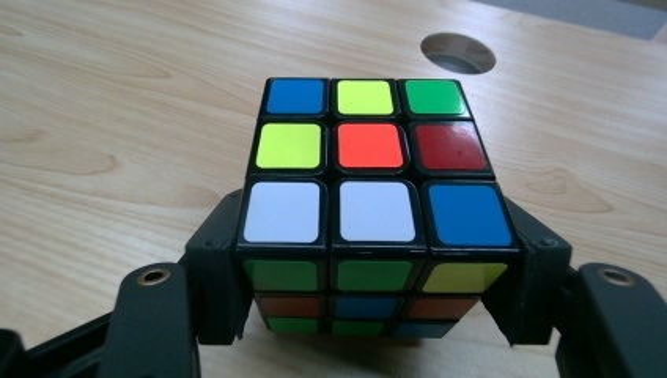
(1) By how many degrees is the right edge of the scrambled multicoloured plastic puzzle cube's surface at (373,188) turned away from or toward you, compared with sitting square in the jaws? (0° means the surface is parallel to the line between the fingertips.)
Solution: 0 degrees
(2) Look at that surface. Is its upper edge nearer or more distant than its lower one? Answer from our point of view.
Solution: more distant
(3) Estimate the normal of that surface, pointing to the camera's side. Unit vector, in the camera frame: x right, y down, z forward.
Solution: [0.01, -0.58, -0.81]
